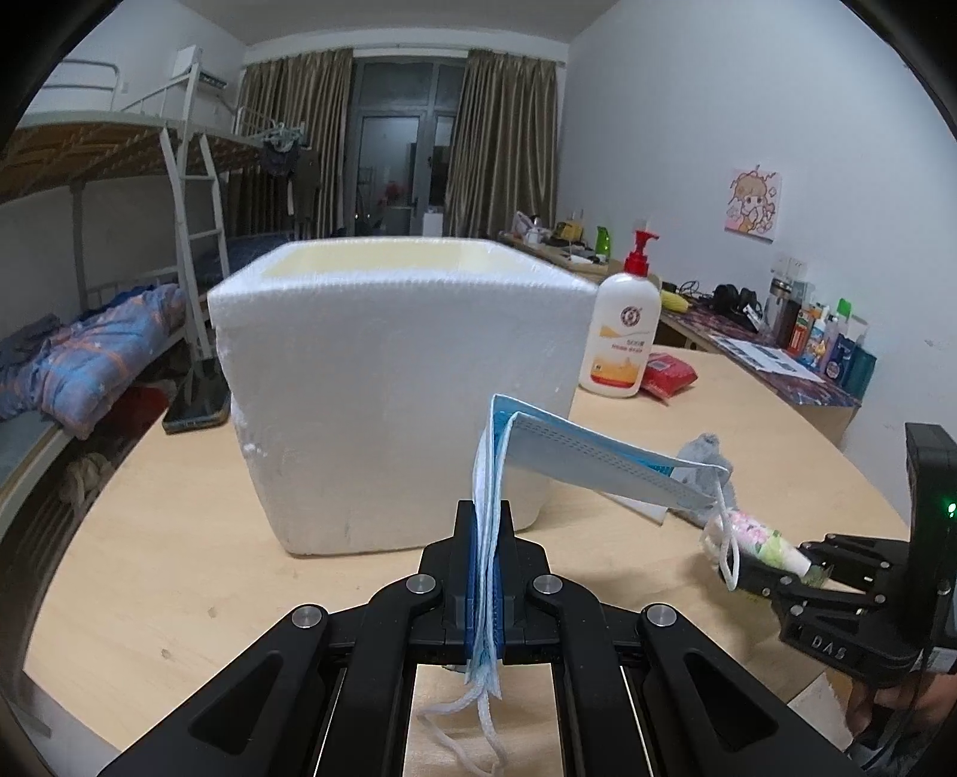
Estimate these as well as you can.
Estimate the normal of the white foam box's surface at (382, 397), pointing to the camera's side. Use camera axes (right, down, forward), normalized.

[0.27, 0.47, -0.84]

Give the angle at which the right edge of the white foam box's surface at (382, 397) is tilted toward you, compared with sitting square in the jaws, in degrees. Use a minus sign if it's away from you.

-15

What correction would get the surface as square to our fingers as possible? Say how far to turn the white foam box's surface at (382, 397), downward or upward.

Turn it up by 18 deg

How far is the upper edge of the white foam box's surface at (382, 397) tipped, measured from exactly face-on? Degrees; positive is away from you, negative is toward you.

-29

